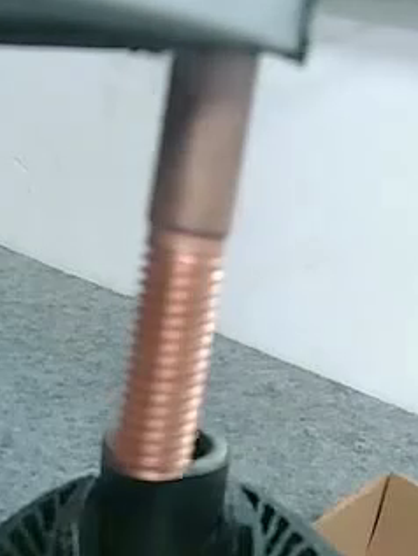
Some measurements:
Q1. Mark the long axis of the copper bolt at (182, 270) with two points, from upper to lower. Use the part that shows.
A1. (216, 47) and (150, 480)

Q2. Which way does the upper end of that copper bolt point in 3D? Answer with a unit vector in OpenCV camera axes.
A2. (0.16, -0.92, -0.36)

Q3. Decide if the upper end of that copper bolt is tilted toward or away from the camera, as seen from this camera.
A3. Toward the camera.

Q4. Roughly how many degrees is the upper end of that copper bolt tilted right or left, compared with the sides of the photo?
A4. Right by 9 degrees.

